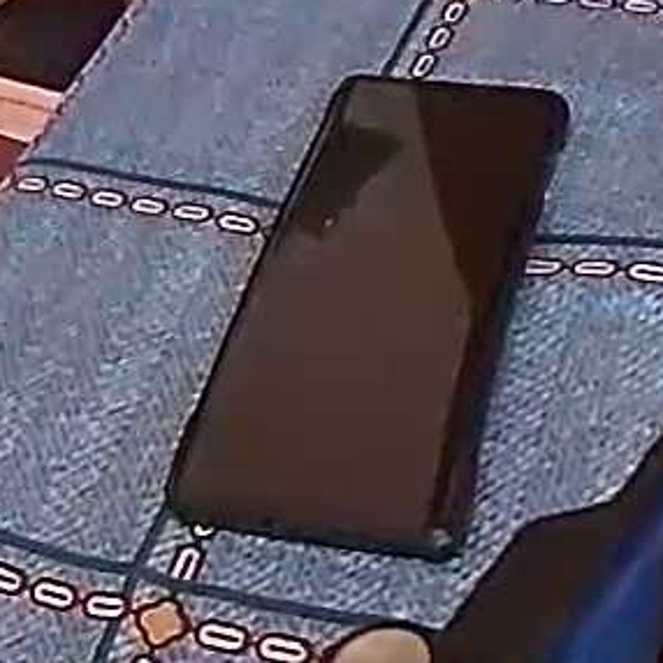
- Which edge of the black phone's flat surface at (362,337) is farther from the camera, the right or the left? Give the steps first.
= Normal (right, down, forward): [-0.21, -0.69, -0.69]
Result: Left
